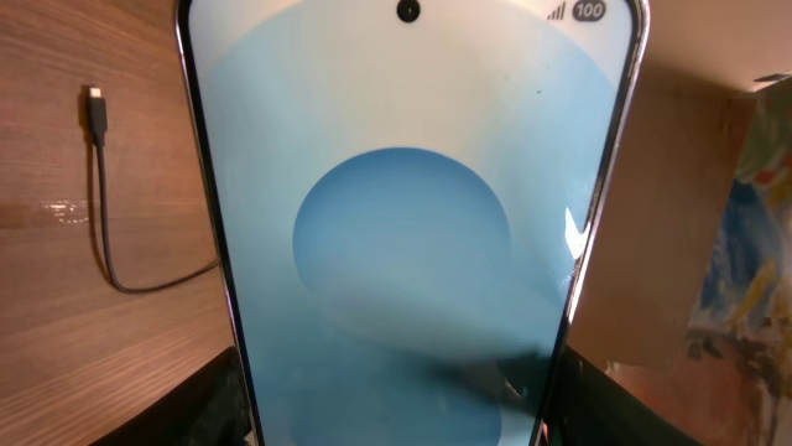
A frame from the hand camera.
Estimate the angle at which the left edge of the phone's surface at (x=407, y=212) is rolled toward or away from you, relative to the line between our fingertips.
2 degrees away
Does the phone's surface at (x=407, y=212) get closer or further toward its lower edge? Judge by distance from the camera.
further
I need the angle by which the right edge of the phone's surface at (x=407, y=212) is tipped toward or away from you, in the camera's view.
1 degree toward
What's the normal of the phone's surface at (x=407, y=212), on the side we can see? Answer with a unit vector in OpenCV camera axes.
(-0.04, 0.36, -0.93)
